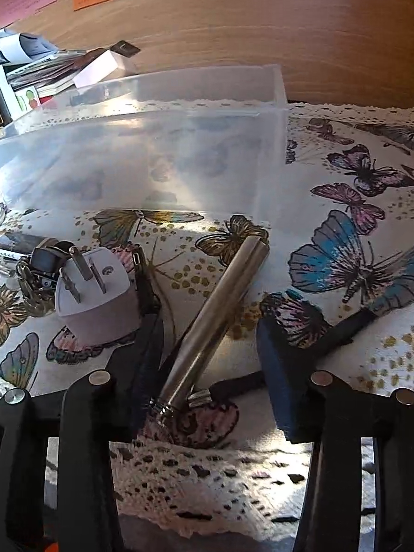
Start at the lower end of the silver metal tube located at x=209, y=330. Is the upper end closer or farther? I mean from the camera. farther
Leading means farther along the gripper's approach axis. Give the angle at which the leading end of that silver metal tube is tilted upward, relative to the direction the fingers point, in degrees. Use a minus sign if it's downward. 35
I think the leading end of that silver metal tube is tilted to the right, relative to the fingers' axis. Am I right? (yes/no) yes
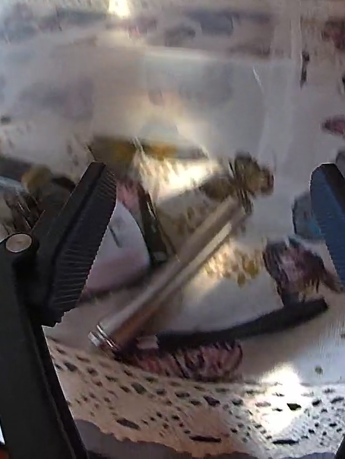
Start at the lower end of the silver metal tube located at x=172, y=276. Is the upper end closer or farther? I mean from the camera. farther
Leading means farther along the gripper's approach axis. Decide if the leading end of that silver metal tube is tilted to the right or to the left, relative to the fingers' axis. to the right
